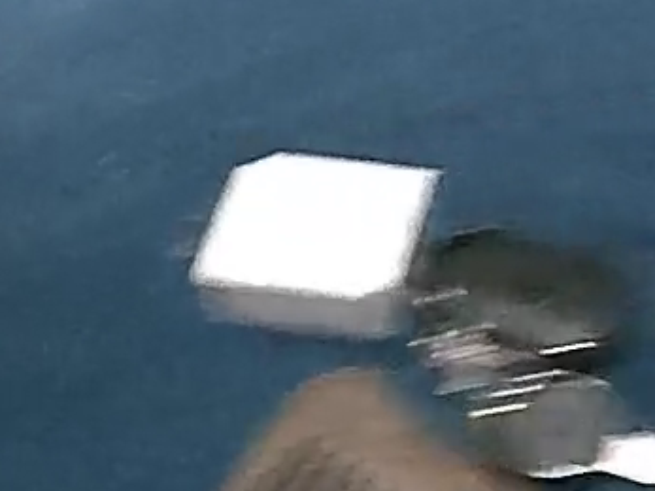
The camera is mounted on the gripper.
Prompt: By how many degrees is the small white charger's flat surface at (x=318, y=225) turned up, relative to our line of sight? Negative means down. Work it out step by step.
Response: Normal (right, down, forward): [-0.18, -0.54, -0.82]
Result: 35

